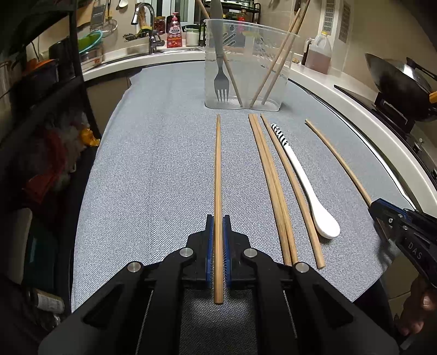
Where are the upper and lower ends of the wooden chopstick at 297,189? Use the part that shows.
261,114 and 321,268

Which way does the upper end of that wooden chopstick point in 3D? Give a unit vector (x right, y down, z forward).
(-0.04, -0.74, 0.67)

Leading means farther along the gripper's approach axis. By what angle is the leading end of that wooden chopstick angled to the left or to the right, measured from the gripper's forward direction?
Left by 3°.

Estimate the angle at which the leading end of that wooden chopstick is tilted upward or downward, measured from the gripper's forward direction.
Up by 32°.

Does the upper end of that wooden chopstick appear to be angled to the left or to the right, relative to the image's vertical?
Left.

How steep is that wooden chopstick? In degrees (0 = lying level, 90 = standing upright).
1°.

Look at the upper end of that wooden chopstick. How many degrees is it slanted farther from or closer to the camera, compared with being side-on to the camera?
Farther by 42°.

